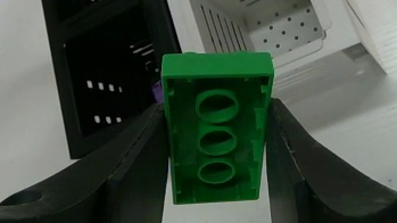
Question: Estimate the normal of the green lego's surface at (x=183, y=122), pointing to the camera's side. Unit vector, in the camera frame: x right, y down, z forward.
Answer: [0.04, 0.64, -0.76]

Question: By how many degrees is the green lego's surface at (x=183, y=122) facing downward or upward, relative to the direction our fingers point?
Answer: Up by 17 degrees

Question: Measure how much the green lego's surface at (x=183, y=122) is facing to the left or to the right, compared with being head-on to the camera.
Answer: Right by 1 degree

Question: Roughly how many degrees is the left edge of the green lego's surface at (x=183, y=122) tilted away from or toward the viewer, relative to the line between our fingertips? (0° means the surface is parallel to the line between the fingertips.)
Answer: Toward by 6 degrees

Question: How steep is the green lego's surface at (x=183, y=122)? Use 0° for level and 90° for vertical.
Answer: 53 degrees

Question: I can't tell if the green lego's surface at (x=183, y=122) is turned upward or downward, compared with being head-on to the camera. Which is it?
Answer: Down

